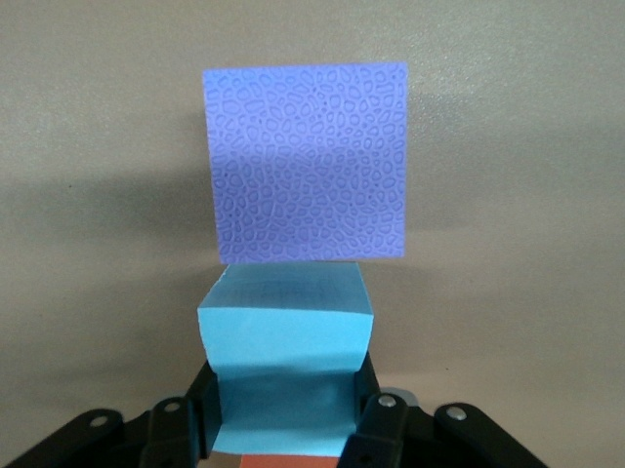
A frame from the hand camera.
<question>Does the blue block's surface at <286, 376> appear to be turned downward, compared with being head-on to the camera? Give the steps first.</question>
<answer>Normal (right, down, forward): (0.00, 0.21, -0.98)
Result: Yes.</answer>
